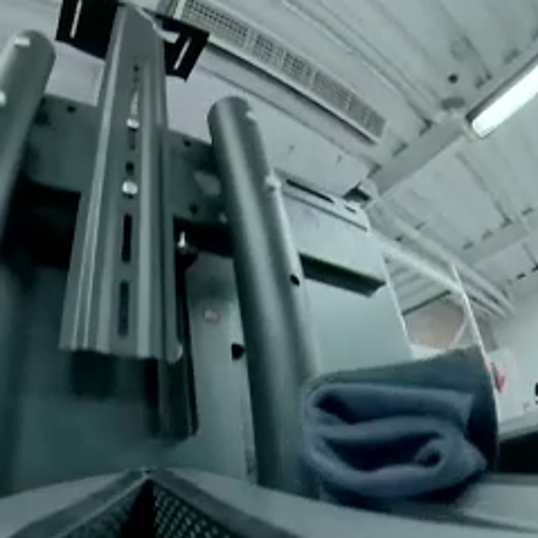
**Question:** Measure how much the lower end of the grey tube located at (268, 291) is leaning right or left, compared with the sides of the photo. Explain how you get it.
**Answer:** Ends: lower (285, 489); upper (232, 96)
Result: 8° right

